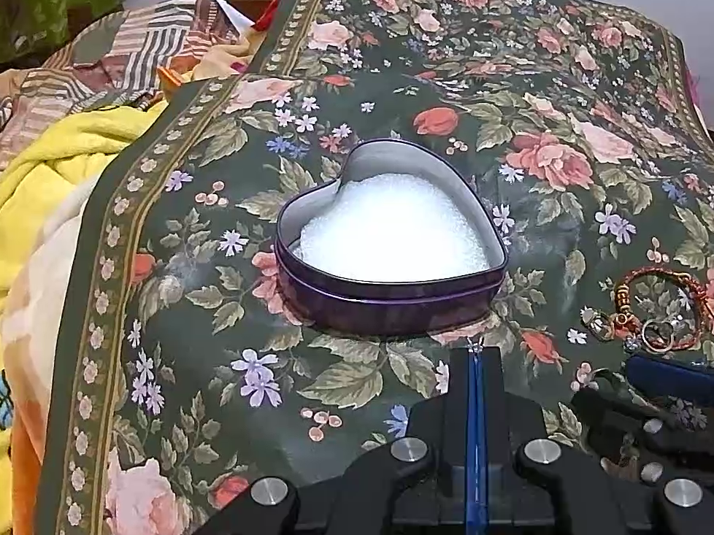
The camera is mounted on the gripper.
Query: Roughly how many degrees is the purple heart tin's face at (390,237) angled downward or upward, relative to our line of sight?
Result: 42° upward
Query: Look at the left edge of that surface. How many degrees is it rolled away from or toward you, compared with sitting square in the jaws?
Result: 10° toward me
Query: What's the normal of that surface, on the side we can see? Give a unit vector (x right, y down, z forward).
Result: x=-0.02, y=-0.62, z=-0.78
